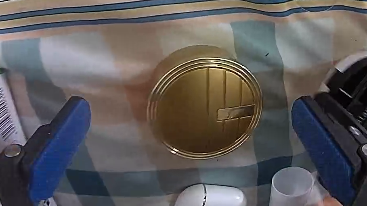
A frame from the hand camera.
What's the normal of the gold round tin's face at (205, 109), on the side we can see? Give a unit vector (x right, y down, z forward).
x=0.06, y=0.40, z=-0.91
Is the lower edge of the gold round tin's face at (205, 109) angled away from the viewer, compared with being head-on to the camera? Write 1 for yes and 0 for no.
1
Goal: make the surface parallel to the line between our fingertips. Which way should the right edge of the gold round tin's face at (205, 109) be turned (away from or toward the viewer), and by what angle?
Turn it 4° toward the viewer.
